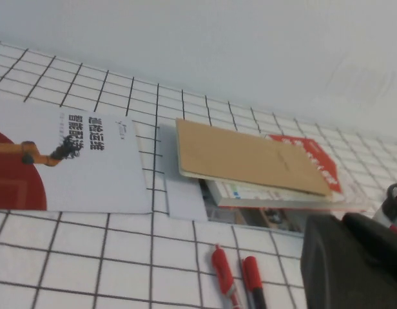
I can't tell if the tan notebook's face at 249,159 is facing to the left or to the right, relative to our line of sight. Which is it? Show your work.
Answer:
Normal (right, down, forward): (0.29, -0.81, -0.52)
Result: Right.
